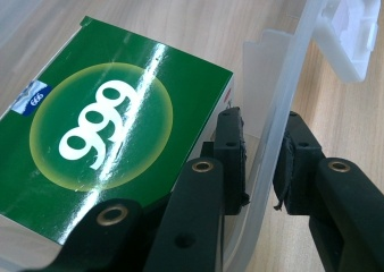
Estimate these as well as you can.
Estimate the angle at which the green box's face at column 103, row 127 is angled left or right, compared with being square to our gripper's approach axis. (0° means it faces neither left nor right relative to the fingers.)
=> 2 deg right
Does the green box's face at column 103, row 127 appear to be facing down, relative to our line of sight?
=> no
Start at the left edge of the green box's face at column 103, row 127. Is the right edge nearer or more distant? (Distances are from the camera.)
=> nearer
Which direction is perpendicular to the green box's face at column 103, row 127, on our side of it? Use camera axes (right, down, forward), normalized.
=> (-0.16, -0.34, -0.93)
